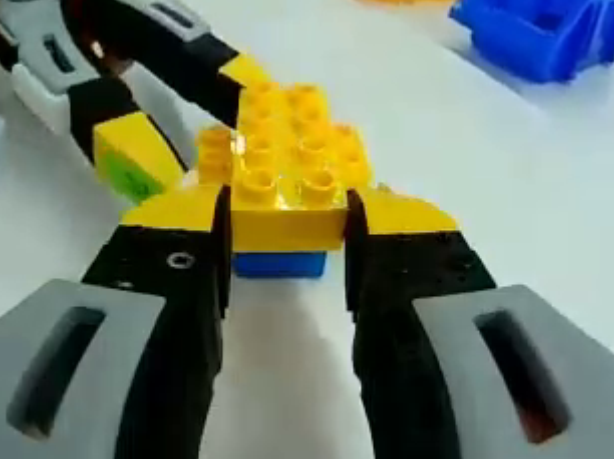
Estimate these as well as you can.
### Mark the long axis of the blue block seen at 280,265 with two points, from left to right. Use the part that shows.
233,264 and 326,264

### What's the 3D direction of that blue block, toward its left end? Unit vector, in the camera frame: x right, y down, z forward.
x=-0.99, y=0.01, z=-0.16

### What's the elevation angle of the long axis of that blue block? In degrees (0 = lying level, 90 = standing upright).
1°.

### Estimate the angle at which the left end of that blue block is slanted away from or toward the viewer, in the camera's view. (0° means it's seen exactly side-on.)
Toward by 6°.

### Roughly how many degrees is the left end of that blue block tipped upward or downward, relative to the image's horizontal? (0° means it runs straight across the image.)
0°.

